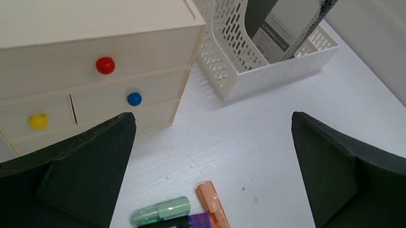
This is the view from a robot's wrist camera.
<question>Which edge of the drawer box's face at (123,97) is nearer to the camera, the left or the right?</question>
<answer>left</answer>
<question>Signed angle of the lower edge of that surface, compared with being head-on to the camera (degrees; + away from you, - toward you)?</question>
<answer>56</answer>
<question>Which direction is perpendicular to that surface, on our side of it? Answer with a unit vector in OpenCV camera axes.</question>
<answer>(0.42, 0.82, -0.39)</answer>
